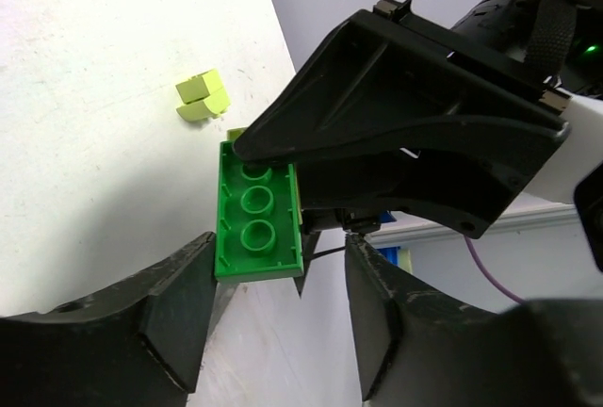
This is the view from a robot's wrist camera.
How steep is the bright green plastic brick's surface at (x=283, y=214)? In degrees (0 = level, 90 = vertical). 69 deg
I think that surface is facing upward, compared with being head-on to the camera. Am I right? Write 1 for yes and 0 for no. 1
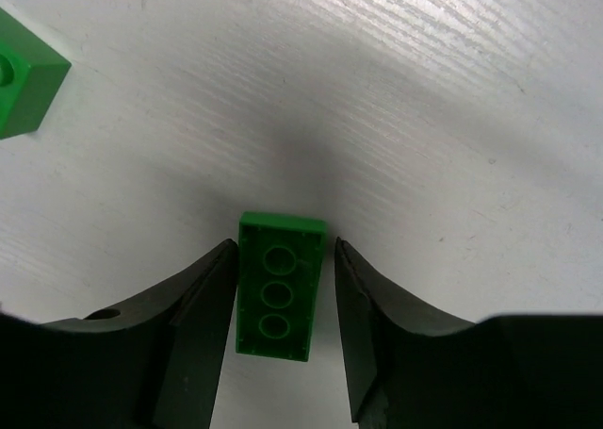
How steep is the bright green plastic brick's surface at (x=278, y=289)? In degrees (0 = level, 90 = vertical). 5 deg
